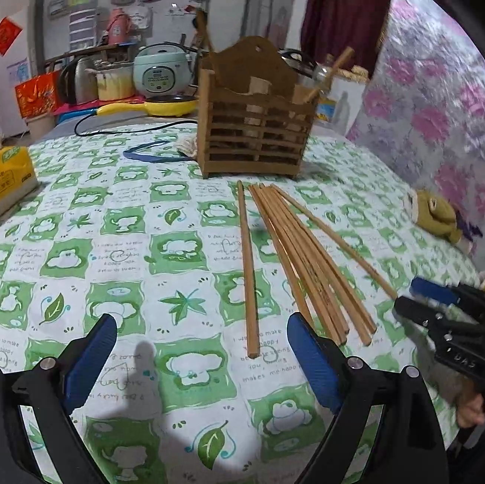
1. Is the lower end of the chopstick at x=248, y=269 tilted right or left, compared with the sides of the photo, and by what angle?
5 degrees right.
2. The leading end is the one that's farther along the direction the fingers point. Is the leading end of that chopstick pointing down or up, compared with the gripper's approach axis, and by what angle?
31 degrees up.
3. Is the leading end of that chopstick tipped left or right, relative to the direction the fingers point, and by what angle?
5 degrees right.
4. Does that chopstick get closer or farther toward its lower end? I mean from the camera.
Closer.
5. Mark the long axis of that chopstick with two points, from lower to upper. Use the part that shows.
x=253, y=358 and x=238, y=180
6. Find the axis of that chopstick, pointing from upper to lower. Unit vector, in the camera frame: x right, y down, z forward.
x=0.06, y=0.68, z=-0.73
